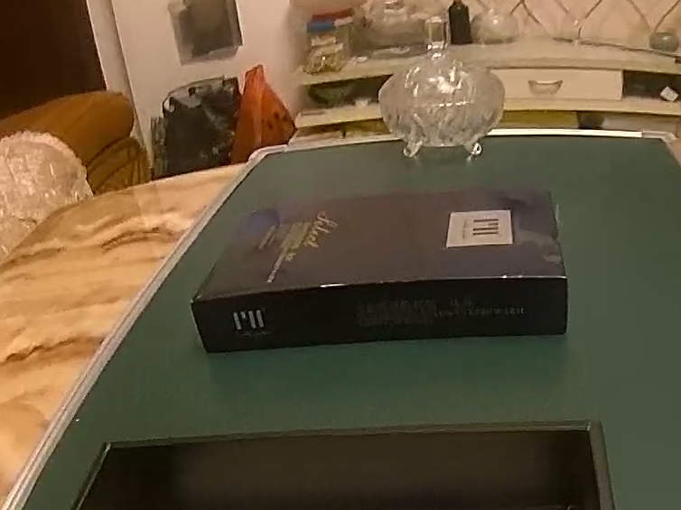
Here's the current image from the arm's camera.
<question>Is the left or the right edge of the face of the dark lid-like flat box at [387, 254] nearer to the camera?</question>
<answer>right</answer>
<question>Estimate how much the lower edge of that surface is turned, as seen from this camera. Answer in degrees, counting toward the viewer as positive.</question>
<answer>63</answer>
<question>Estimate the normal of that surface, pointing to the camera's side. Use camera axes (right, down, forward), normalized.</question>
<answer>(-0.17, -0.88, -0.44)</answer>
